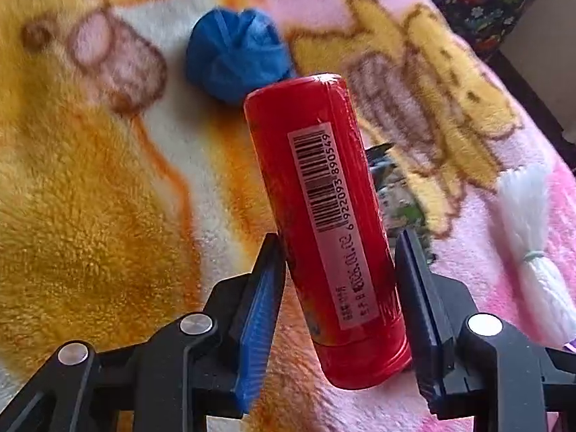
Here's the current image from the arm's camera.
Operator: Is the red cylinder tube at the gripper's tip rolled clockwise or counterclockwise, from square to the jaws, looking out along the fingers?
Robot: CCW.
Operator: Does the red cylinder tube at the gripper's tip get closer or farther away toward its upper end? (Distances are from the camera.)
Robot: Closer.
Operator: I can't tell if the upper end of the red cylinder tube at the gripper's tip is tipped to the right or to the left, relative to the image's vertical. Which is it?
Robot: Left.
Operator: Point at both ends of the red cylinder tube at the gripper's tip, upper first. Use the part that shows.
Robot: (288,79) and (373,387)
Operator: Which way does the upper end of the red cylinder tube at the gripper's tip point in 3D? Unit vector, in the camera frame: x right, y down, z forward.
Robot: x=-0.26, y=-0.96, z=-0.10
